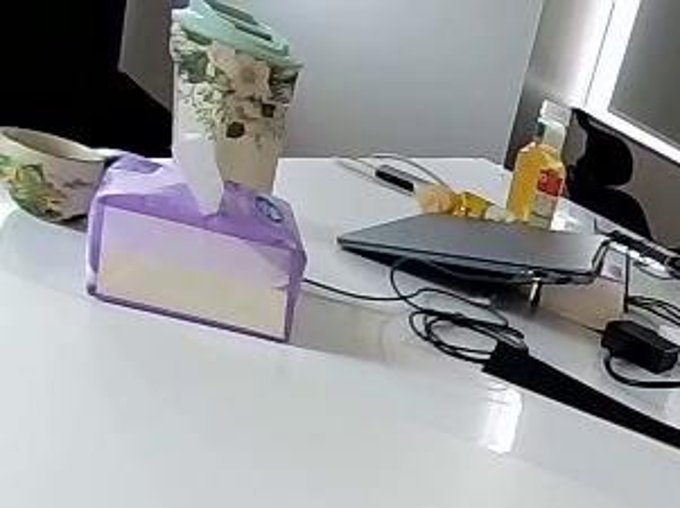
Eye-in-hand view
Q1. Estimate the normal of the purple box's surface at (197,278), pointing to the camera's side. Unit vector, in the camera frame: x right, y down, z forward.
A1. (0.03, 0.14, -0.99)

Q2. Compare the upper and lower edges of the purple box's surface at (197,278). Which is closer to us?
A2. Upper.

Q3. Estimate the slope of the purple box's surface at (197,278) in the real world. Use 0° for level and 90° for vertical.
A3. 83 degrees.

